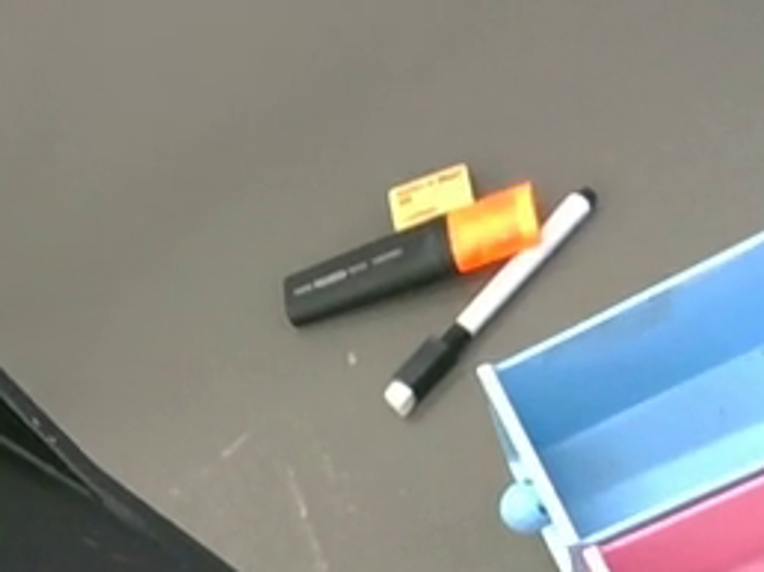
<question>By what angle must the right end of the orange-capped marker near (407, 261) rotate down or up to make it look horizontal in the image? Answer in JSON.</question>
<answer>{"turn": "down", "degrees": 19}</answer>
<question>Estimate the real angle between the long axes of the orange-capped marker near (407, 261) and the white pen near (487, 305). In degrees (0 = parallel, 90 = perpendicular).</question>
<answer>38°.</answer>
